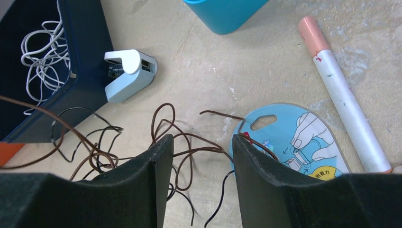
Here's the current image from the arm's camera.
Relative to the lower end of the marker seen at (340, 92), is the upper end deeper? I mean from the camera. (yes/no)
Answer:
yes
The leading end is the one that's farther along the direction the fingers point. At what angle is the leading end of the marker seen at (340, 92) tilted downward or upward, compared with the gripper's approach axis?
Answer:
upward by 24°
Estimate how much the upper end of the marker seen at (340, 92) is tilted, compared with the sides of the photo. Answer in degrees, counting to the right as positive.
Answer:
-27
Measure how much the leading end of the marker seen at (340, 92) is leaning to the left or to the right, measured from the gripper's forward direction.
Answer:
to the left by 19°
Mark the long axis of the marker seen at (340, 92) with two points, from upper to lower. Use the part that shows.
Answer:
(302, 18) and (381, 174)
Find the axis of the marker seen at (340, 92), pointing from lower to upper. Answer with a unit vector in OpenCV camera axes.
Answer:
[-0.29, -0.92, 0.26]
